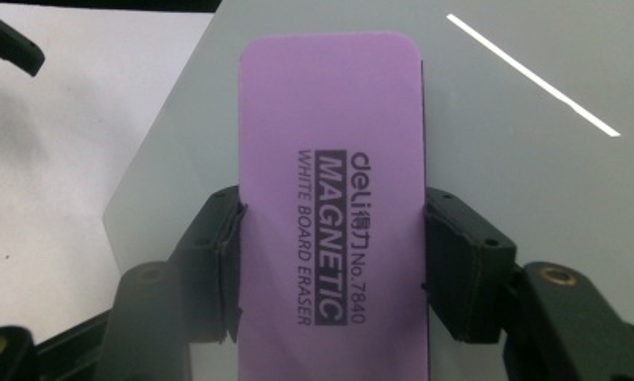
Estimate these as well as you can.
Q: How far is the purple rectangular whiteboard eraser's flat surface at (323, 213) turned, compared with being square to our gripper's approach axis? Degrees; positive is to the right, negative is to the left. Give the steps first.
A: Normal (right, down, forward): x=-0.05, y=-0.04, z=-1.00
Fingers: x=-0.06, y=-0.31, z=0.95
Result: -7
